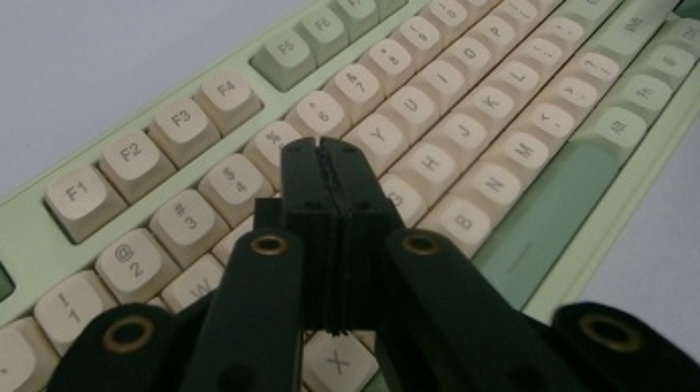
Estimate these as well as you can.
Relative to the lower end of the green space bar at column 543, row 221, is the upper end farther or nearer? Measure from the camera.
farther
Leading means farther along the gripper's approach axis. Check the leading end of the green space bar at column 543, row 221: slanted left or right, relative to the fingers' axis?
right
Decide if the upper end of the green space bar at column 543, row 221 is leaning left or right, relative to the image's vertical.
right
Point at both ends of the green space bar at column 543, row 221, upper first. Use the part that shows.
column 598, row 147 and column 491, row 291
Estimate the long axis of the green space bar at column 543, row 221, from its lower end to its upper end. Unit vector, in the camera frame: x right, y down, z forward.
(0.65, -0.61, 0.46)
